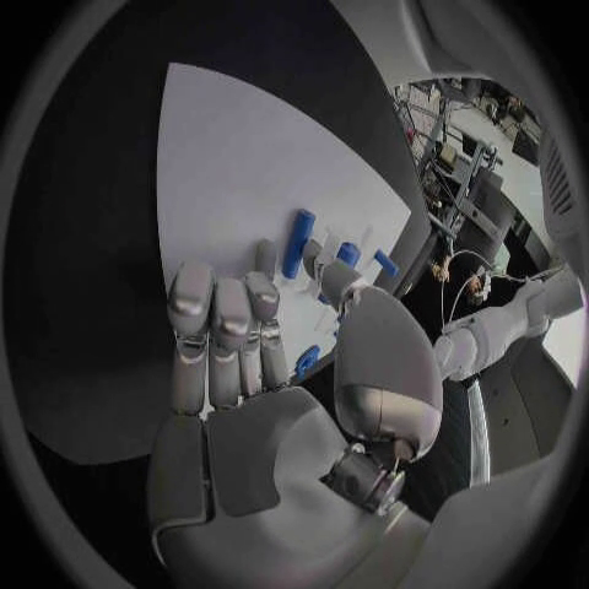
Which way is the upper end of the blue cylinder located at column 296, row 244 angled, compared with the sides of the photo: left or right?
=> right
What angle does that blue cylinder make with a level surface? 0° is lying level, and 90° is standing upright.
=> 0°
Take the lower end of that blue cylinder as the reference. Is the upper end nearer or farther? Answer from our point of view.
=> nearer
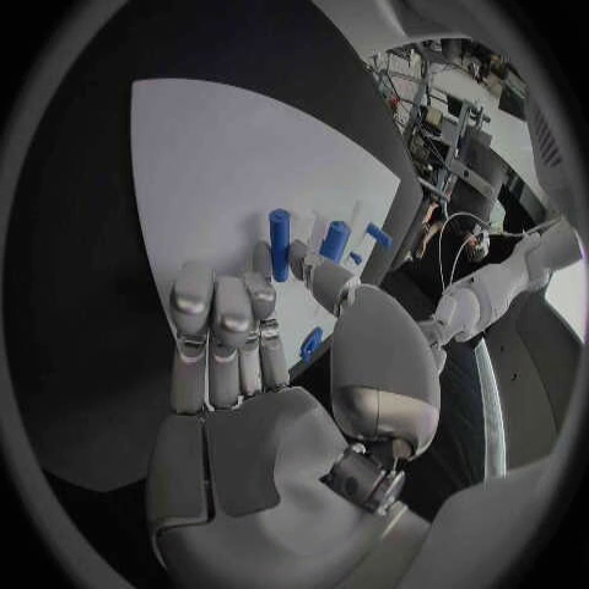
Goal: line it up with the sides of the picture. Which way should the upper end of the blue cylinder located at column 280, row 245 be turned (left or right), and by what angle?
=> turn it 3° right
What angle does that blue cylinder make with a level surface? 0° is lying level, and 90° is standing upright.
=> 2°
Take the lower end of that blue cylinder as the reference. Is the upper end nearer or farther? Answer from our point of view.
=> nearer
